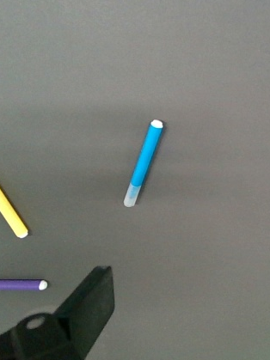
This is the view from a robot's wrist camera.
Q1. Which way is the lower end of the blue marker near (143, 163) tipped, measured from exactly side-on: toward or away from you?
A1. away

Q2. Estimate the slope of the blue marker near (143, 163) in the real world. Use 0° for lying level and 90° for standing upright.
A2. 1°

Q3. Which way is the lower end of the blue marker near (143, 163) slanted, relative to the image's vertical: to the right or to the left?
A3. left

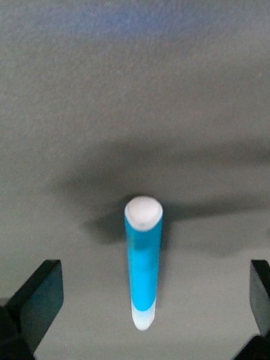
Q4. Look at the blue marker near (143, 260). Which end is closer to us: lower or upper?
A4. upper

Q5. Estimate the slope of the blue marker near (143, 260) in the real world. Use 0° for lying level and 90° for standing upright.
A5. 1°

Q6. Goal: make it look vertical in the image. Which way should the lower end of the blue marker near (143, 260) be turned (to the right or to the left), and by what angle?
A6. turn it right by 1°

